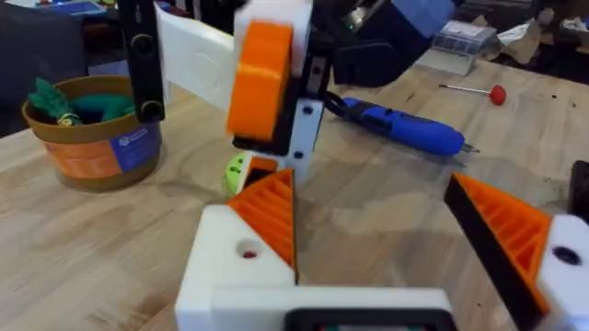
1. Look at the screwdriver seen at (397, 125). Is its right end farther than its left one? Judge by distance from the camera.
no
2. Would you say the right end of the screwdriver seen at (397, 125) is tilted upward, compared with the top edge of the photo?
no
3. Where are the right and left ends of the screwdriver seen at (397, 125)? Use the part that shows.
(478, 153) and (324, 99)
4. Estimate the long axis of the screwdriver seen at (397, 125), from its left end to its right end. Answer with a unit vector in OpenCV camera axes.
(0.79, 0.39, -0.48)
